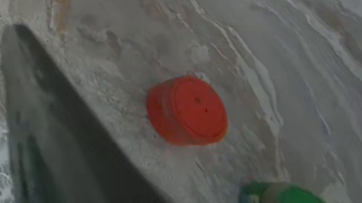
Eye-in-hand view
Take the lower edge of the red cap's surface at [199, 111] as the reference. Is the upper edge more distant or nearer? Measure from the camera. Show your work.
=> Normal (right, down, forward): (0.42, -0.17, -0.89)
Result: more distant
